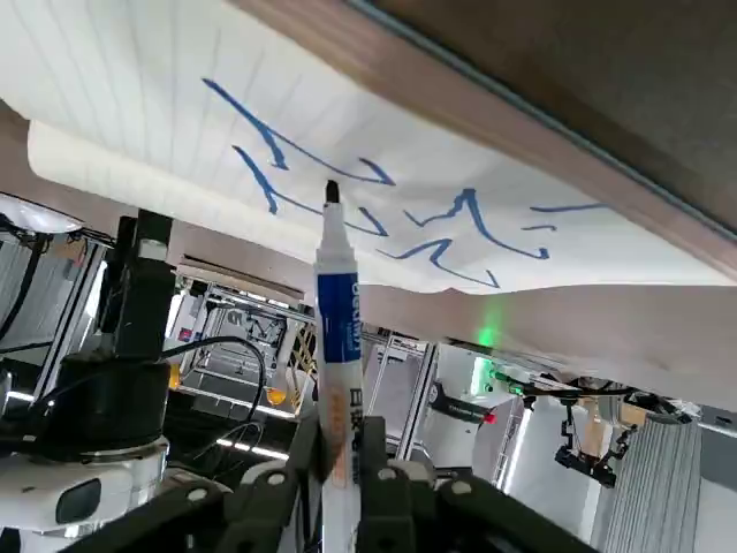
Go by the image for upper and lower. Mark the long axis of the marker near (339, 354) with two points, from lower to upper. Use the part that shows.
(346, 551) and (332, 181)
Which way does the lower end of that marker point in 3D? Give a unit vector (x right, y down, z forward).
(0.03, 1.00, 0.02)
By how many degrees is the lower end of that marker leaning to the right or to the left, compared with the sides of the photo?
2 deg right
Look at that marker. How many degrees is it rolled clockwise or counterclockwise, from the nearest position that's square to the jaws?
1 deg CCW
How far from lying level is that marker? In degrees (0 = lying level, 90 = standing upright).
70 deg
